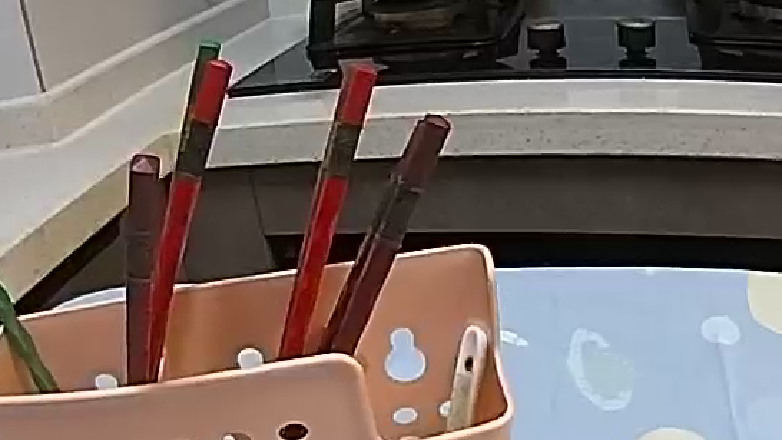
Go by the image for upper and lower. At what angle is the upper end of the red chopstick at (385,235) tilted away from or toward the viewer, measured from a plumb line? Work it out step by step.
Ends: upper (438,115); lower (333,356)
Axis, lower to upper (right, down, forward): [0.36, -0.83, -0.42]
Up: [-0.12, -0.91, -0.40]
Result: Toward by 6°
